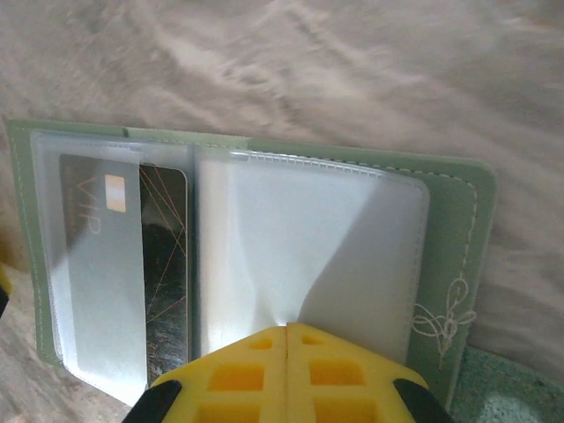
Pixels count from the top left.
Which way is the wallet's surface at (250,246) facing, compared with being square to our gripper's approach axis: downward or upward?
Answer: Up.
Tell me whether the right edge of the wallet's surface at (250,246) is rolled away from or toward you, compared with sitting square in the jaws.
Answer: Toward.
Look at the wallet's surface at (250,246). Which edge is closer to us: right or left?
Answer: Right.
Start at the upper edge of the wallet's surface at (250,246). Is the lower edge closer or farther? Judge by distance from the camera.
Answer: Farther.
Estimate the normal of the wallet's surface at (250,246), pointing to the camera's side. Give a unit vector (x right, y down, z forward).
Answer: (-0.40, 0.17, -0.90)
